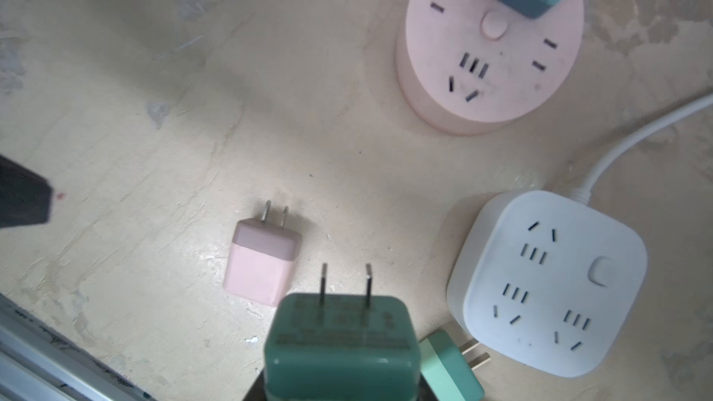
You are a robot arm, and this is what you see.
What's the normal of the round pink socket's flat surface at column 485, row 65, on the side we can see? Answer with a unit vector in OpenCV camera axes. (0.04, -0.01, -1.00)
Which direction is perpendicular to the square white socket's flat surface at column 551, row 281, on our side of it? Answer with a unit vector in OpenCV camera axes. (0.04, -0.02, -1.00)
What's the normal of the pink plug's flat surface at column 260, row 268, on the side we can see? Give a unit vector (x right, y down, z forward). (0.04, 0.04, -1.00)
